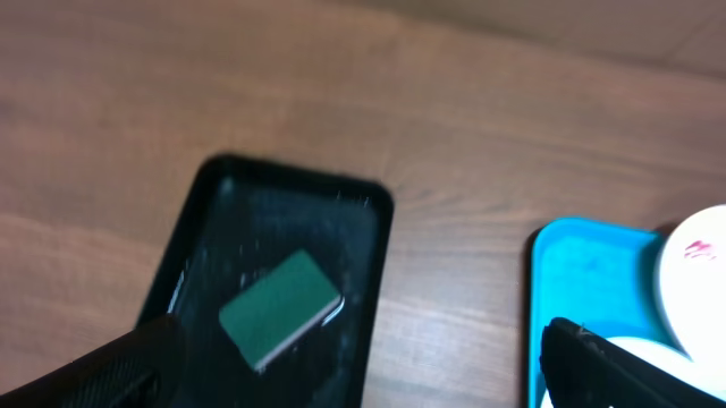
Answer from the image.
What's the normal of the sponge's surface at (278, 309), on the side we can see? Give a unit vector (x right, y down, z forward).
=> (0.09, -0.37, -0.93)
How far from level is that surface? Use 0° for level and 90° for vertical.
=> 2 deg
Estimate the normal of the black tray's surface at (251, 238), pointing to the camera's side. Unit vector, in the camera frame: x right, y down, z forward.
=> (0.08, -0.38, -0.92)
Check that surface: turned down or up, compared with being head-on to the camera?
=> Up
